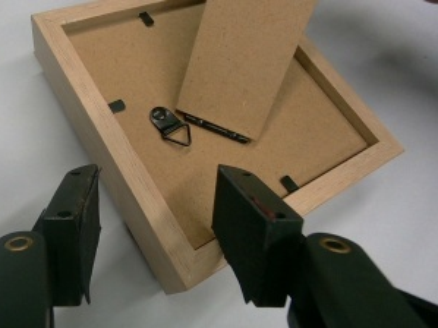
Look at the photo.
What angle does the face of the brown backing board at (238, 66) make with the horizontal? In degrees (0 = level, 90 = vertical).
40 degrees.
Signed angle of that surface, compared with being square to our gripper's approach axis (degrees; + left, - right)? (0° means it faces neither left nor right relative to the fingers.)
6
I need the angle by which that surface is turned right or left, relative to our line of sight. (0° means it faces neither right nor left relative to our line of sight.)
Right by 12 degrees.
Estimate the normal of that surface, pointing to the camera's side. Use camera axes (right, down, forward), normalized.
[0.17, 0.16, -0.97]
